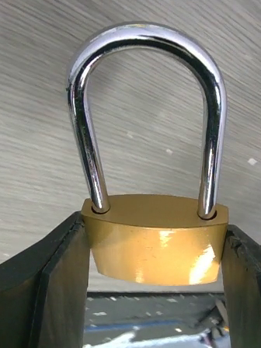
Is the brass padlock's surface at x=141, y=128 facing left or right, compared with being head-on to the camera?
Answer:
Right
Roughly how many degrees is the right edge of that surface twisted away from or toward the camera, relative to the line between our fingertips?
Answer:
21° away from the camera
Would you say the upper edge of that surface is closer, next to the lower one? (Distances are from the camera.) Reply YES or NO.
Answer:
YES
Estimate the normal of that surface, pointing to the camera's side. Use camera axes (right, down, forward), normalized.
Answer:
x=0.29, y=0.66, z=-0.69
